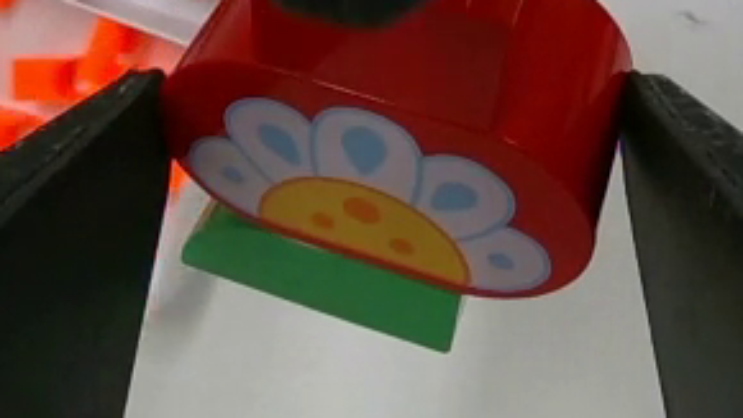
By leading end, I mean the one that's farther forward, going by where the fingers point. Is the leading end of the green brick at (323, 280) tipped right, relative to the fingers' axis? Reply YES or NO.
NO
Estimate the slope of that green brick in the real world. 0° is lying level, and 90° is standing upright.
7 degrees.
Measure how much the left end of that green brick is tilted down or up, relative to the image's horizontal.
Up by 20 degrees.
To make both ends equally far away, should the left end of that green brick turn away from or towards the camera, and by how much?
Turn it towards the camera by 1 degree.
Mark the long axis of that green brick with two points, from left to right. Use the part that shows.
(190, 232) and (456, 328)
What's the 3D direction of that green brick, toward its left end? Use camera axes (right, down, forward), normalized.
[-0.94, -0.33, 0.00]
